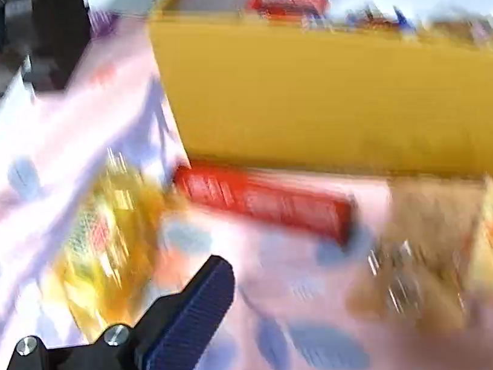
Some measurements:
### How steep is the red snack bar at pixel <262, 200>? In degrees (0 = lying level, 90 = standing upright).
0 degrees

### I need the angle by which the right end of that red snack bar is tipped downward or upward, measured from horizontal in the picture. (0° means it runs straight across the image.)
15 degrees down

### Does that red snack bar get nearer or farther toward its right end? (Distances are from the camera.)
nearer

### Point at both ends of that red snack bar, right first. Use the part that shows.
<352, 223> and <174, 174>

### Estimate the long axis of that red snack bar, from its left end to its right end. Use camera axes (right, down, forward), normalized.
(0.93, 0.24, -0.28)

